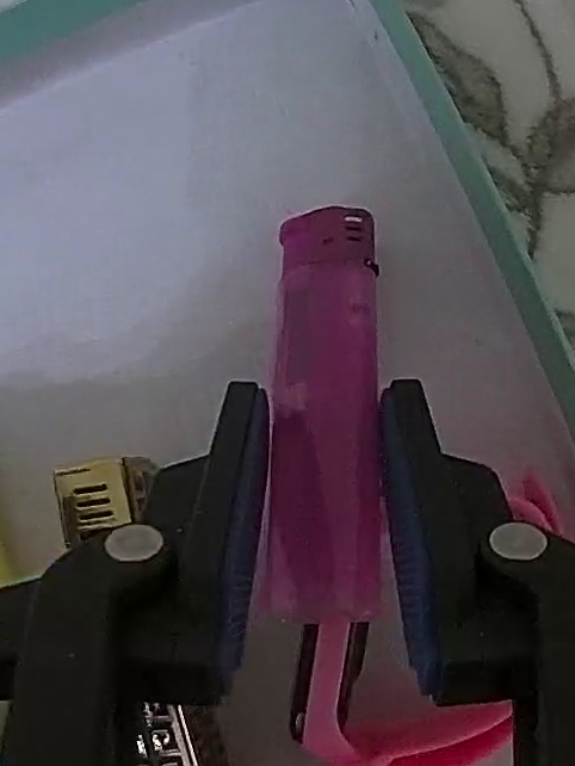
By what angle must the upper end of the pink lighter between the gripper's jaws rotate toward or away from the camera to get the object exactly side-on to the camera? Turn it toward the camera by 15°.
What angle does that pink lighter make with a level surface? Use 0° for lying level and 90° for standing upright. 9°.
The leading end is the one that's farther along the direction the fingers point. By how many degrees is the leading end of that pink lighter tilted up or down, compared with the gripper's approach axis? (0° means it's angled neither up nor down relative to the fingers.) Up by 46°.
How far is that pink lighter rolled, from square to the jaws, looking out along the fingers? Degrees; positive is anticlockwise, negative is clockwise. -1
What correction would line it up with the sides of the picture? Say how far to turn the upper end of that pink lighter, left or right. Turn it left by 1°.
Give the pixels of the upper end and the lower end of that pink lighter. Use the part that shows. (326, 206) and (322, 624)
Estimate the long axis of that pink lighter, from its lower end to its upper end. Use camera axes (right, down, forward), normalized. [0.03, -0.96, 0.28]
